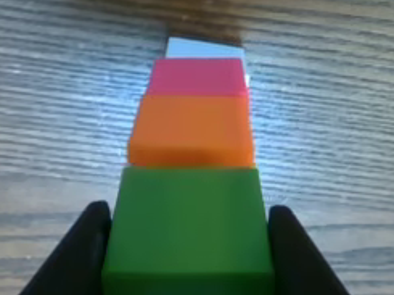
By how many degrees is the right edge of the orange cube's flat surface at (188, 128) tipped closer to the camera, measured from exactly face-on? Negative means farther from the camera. -1
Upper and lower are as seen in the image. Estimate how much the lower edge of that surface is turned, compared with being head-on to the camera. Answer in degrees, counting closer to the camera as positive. 60
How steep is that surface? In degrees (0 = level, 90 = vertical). 86°
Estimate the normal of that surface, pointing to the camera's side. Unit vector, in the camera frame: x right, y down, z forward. x=0.02, y=-0.84, z=-0.54
